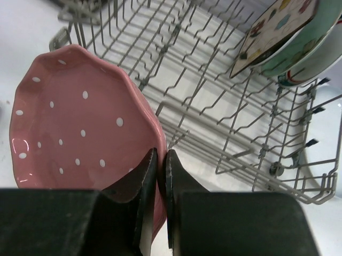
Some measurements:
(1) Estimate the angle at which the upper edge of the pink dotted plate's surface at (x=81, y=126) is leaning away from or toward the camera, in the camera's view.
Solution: Toward by 5 degrees
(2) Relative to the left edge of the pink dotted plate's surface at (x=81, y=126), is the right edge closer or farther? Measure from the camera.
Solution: Closer
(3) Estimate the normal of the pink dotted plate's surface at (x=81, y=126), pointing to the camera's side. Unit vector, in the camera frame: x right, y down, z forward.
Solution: x=-0.43, y=0.06, z=-0.90
